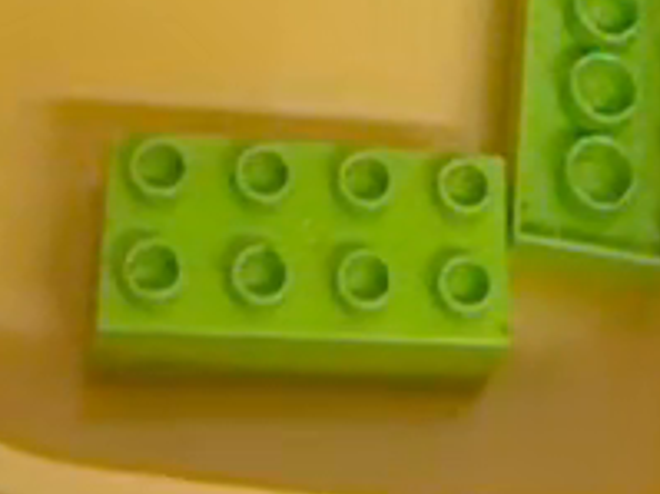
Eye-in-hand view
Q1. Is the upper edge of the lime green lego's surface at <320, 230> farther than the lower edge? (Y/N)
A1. Y

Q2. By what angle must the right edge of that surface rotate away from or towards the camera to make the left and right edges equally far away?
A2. turn it towards the camera by 11 deg

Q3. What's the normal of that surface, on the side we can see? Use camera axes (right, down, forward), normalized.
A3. (0.17, -0.42, -0.89)

